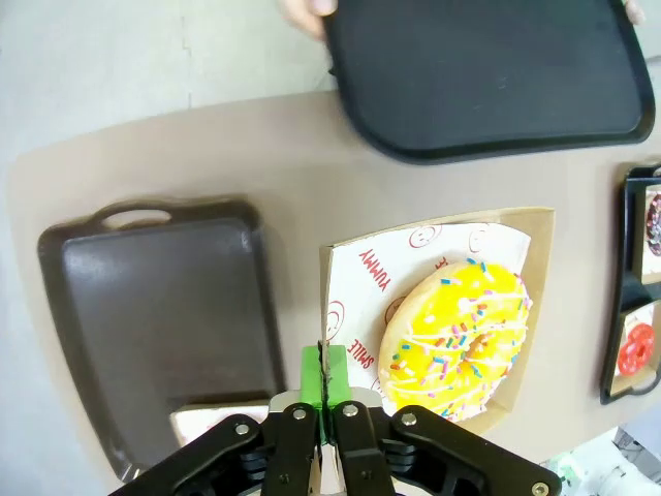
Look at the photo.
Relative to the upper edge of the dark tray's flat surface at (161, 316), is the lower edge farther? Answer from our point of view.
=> Yes.
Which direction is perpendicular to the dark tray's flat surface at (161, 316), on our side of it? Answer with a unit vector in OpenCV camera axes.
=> x=0.08, y=0.17, z=-0.98
